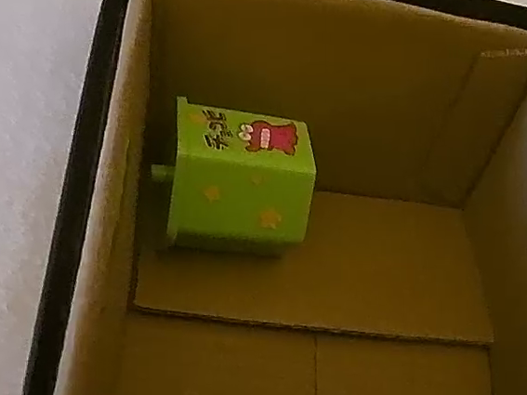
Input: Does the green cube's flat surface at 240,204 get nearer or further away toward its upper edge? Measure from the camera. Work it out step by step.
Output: Normal (right, down, forward): [0.14, 0.41, -0.90]
Result: nearer
